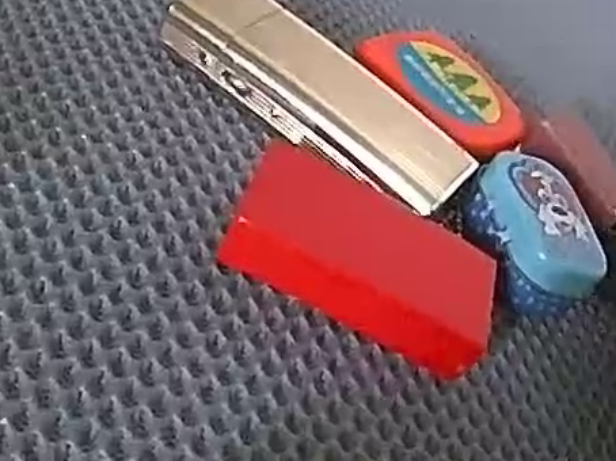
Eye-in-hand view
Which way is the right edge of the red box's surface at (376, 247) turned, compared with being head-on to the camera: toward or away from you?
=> away
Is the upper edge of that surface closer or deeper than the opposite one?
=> deeper
